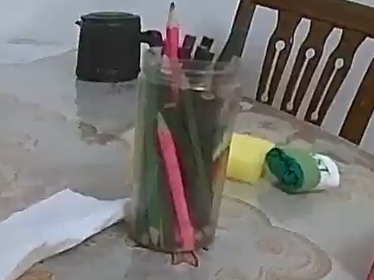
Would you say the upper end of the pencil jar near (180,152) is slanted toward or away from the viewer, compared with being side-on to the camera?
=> Toward
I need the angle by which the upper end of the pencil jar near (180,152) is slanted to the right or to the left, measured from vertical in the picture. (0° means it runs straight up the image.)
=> Right by 9°
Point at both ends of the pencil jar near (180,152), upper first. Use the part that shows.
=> (197,54) and (165,252)
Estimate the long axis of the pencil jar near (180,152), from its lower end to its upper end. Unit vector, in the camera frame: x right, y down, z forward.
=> x=0.14, y=-0.95, z=-0.29
